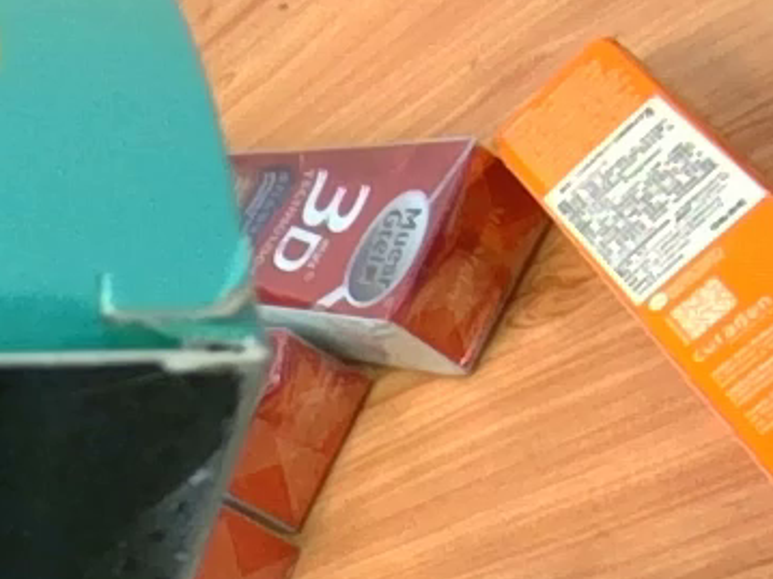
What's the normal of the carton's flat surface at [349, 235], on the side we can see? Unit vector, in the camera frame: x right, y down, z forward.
[-0.61, -0.48, -0.63]
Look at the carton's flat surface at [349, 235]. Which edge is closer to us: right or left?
right
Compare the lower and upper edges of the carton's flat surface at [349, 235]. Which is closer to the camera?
lower
